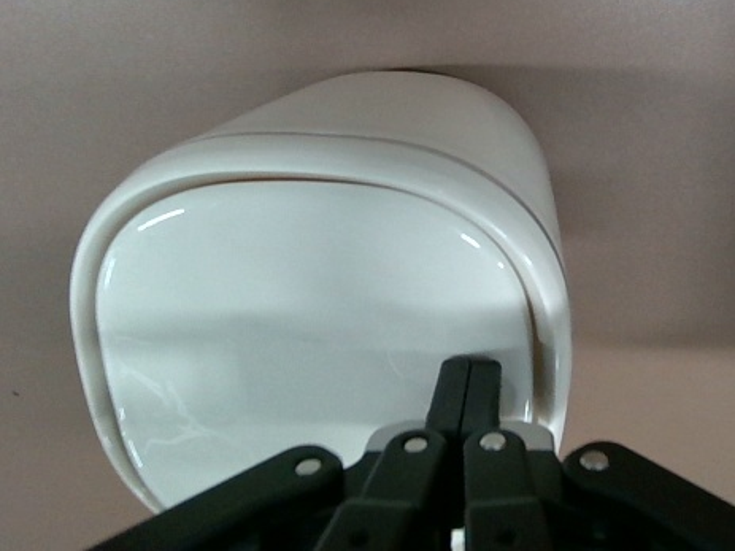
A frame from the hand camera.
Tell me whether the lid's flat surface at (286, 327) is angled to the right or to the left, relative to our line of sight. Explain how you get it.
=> Normal (right, down, forward): [-0.24, 0.48, -0.84]
Result: to the left
